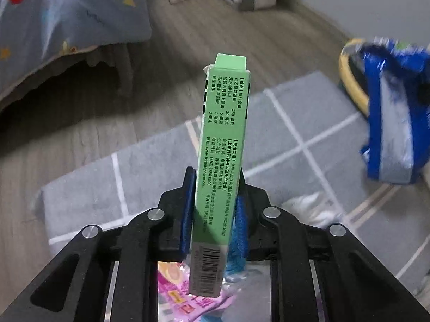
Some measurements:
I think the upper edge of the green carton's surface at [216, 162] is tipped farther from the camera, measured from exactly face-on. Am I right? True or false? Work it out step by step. Normal (right, down, forward): (-0.03, 0.21, -0.98)
Result: false
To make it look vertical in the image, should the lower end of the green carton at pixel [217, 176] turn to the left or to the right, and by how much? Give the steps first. Ends: lower [203, 296]; upper [229, 54]
Result: turn it right by 6 deg
